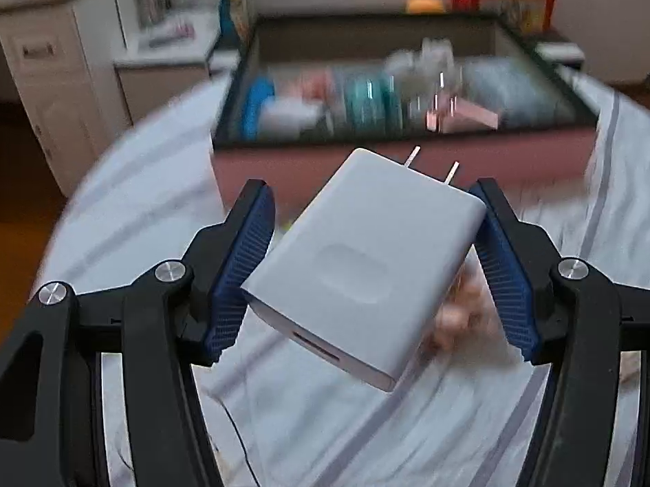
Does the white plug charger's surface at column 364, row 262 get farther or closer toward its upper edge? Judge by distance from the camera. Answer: Farther
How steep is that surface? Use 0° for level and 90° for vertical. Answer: 14 degrees
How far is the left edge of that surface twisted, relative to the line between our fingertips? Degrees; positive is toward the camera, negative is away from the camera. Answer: 2
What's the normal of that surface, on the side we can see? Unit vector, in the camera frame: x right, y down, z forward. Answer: x=-0.03, y=-0.42, z=-0.91
